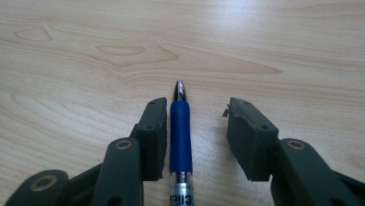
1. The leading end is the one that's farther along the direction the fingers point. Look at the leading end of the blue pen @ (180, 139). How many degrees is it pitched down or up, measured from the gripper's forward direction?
45° up.
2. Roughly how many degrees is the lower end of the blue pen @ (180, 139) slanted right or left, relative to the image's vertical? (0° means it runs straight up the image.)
1° right.
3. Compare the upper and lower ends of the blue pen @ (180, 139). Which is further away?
The upper end.
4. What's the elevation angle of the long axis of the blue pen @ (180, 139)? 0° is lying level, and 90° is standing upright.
1°.
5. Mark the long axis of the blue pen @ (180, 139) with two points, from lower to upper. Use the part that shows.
(181, 205) and (179, 80)
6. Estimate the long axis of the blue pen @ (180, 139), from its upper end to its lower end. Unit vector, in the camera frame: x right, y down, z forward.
x=0.02, y=0.89, z=-0.45
